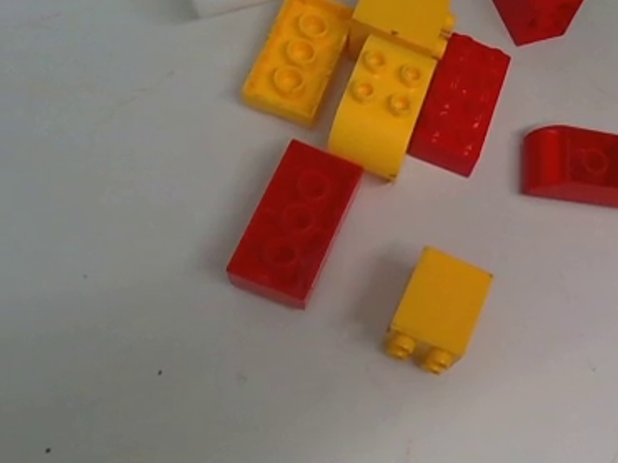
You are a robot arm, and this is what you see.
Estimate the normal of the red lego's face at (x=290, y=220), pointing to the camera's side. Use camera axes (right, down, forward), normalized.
x=0.09, y=-0.29, z=-0.95
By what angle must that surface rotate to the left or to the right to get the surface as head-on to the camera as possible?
Turn it left by 4 degrees.
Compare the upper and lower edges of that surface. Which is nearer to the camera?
Lower.
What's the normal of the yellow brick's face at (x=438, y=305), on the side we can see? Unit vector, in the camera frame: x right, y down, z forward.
x=-0.02, y=-0.34, z=-0.94
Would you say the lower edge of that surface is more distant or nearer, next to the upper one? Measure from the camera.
Nearer.
